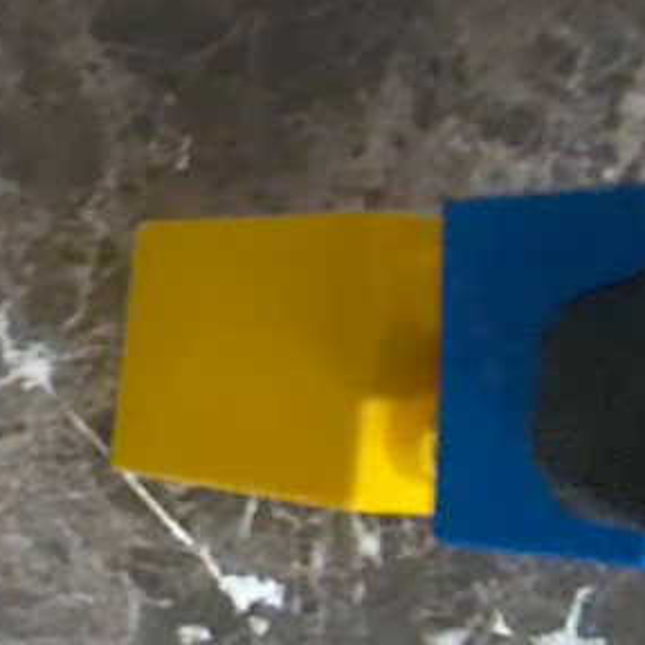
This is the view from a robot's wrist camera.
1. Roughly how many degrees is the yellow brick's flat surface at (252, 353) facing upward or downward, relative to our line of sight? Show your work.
Normal (right, down, forward): (-0.71, -0.06, -0.70)
Result: 4° up.
